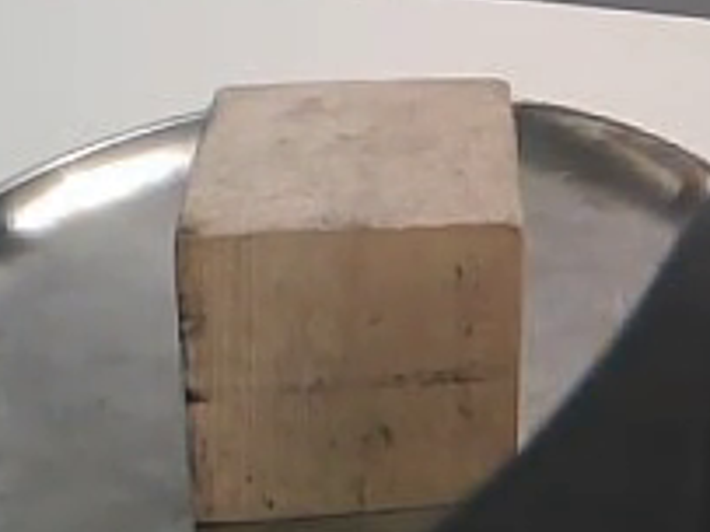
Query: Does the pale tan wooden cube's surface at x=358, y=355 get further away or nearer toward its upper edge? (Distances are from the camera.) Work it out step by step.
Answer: Normal (right, down, forward): [-0.01, 0.54, -0.84]
Result: Nearer.
